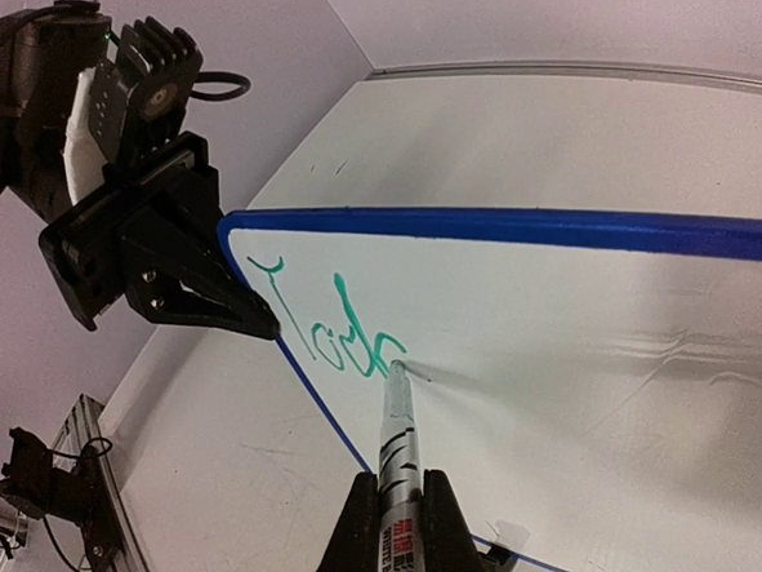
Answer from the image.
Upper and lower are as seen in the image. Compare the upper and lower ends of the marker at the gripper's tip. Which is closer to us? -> Lower.
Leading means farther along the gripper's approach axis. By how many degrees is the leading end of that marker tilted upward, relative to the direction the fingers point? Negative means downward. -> -13
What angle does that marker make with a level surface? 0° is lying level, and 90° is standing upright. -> 31°.
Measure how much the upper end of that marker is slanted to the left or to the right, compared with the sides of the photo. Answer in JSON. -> {"direction": "left", "degrees": 1}
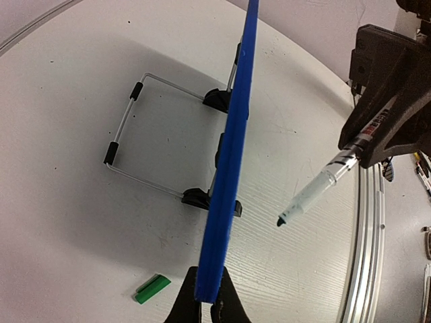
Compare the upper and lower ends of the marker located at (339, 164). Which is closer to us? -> Lower.
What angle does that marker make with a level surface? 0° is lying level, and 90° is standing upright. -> 26°.
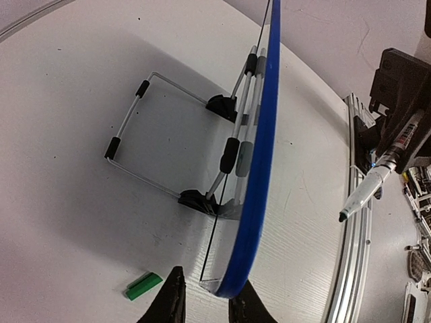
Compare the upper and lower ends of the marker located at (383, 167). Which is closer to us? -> Lower.
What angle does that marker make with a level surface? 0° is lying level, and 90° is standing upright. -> 21°.
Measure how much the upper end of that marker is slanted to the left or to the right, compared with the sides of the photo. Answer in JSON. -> {"direction": "right", "degrees": 36}
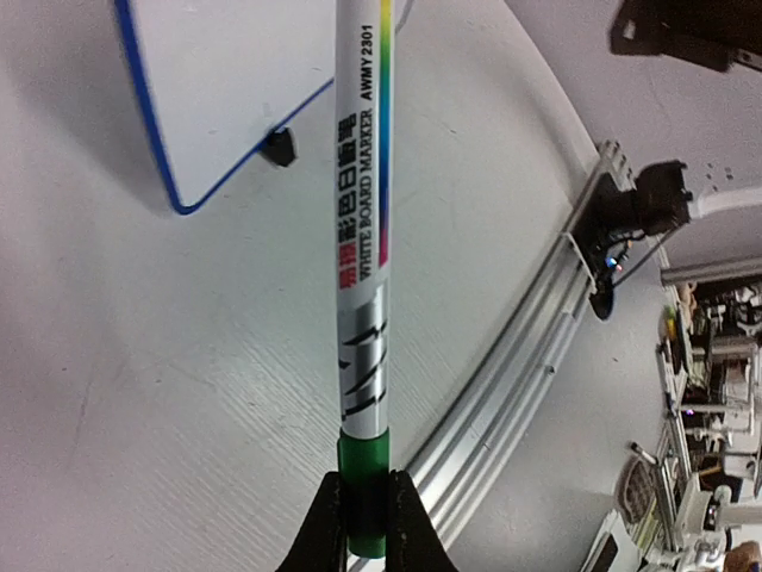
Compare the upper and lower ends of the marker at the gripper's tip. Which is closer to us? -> Upper.
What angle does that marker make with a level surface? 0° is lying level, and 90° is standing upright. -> 20°.
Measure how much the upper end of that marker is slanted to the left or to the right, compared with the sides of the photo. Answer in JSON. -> {"direction": "none", "degrees": 0}
